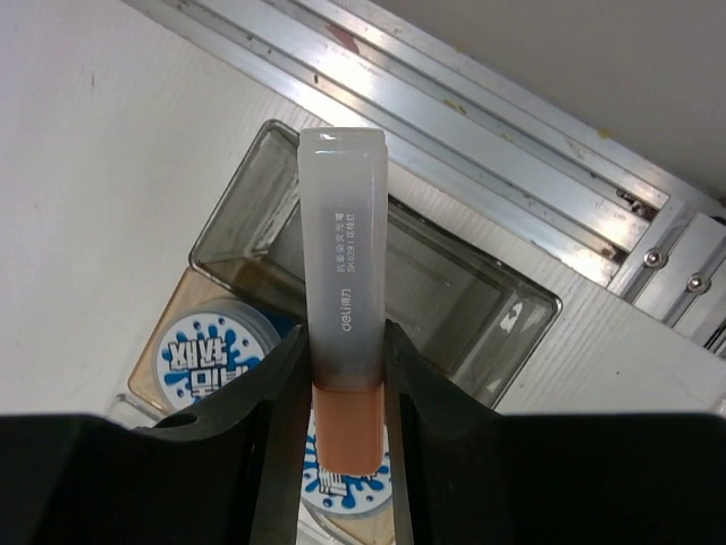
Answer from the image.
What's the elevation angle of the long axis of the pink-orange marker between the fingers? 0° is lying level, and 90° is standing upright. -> 17 deg
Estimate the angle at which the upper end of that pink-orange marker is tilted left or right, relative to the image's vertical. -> Left by 1 deg
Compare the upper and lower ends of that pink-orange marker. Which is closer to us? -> Upper
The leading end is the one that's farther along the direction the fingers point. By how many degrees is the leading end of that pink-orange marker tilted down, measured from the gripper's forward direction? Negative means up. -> -64
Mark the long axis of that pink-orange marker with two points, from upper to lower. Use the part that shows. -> [344, 129] and [349, 474]
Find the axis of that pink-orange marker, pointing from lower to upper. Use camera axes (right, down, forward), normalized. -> [0.00, -0.91, -0.41]
